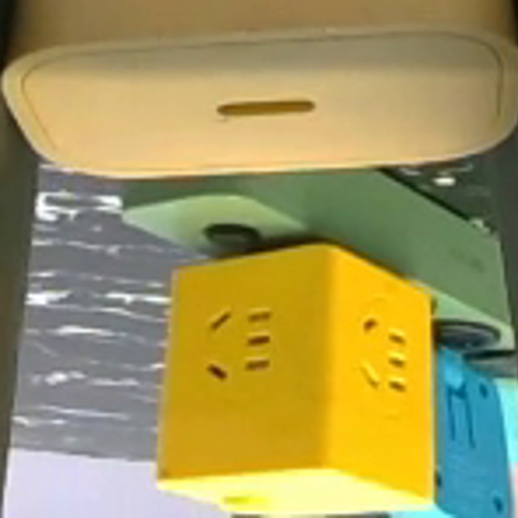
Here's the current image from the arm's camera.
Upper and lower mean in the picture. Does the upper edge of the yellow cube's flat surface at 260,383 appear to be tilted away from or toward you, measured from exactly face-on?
Away.
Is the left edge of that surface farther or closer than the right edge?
Farther.
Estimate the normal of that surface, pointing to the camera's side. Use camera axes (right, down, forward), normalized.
[-0.56, -0.21, -0.80]
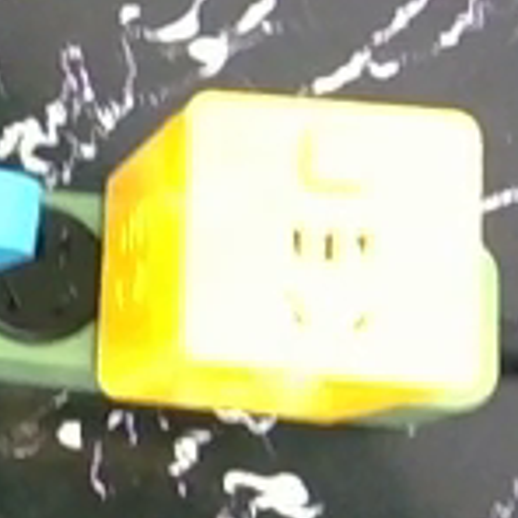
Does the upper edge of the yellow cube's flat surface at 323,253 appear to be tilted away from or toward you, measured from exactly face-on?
Away.
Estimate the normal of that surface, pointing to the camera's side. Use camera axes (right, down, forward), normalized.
[0.38, -0.20, -0.90]
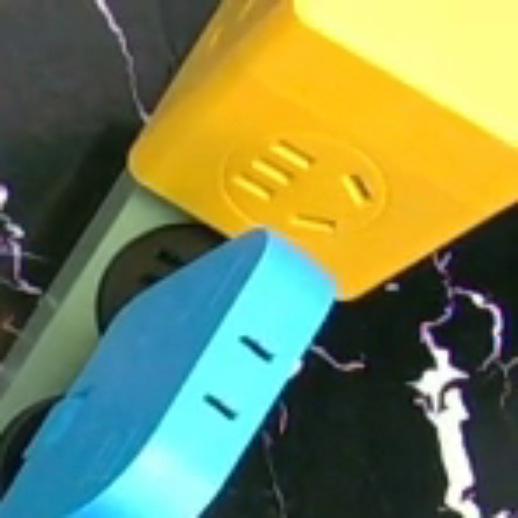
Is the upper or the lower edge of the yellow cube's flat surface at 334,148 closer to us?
Upper.
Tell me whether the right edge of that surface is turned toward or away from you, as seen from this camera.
Toward.
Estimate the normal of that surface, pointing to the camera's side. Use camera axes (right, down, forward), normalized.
[-0.39, 0.74, -0.55]
